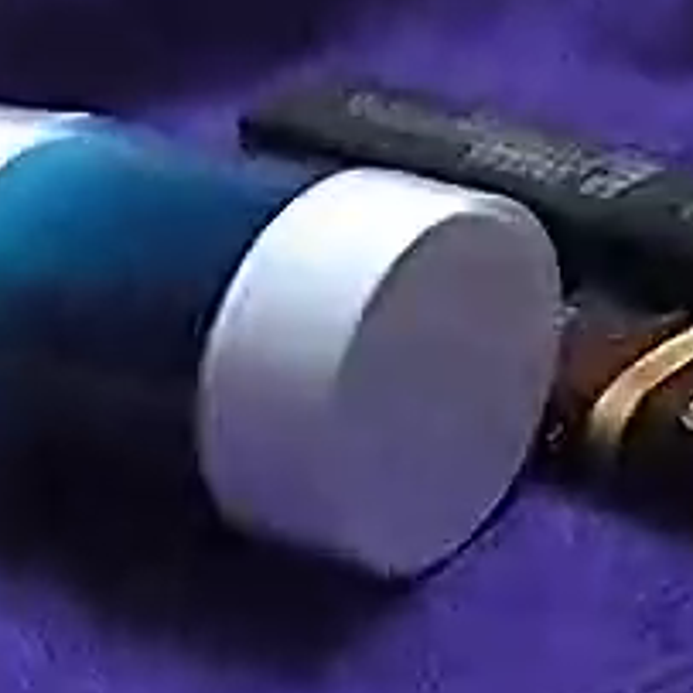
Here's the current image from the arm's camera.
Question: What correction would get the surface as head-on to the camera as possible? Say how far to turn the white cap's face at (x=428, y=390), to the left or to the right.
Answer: turn it 53 deg to the left

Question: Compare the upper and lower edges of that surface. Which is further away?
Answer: the lower edge

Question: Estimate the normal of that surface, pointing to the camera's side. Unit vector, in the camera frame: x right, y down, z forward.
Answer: x=0.76, y=0.20, z=-0.62

